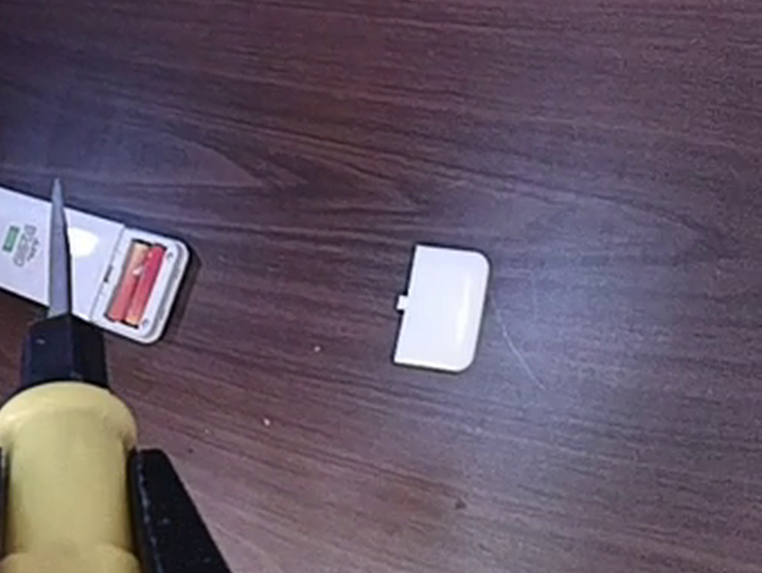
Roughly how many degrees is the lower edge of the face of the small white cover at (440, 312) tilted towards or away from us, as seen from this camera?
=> 7° towards
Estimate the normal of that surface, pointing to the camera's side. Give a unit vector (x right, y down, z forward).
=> (-0.12, -0.16, -0.98)
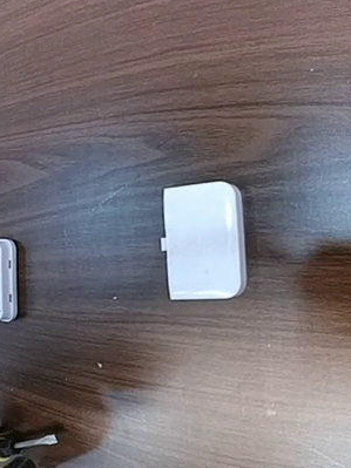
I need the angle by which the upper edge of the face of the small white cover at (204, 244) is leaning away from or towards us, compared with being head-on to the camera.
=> 0°
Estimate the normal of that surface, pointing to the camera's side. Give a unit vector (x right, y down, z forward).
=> (-0.41, -0.03, -0.91)
